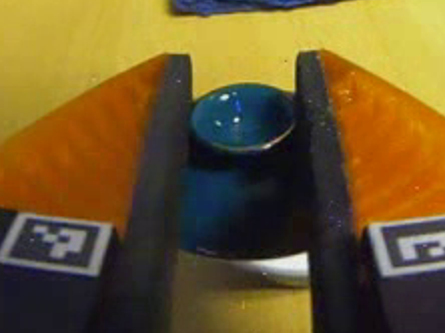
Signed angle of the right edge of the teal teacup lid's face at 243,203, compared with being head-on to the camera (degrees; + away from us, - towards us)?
-1
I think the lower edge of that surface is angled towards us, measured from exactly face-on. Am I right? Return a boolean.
true
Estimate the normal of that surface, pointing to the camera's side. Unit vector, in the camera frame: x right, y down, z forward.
[-0.03, -0.51, -0.86]
